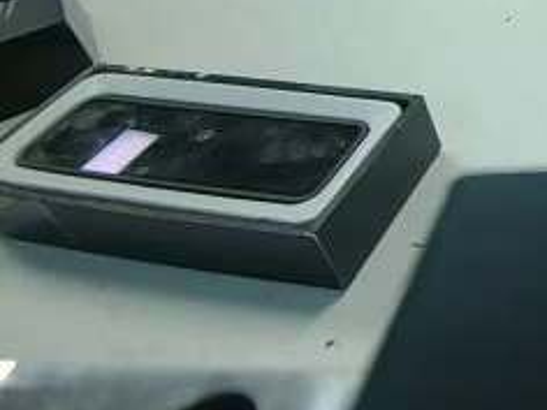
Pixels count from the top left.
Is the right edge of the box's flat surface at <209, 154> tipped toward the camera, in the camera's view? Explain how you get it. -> Normal (right, down, forward): x=-0.41, y=-0.63, z=-0.66
Result: yes
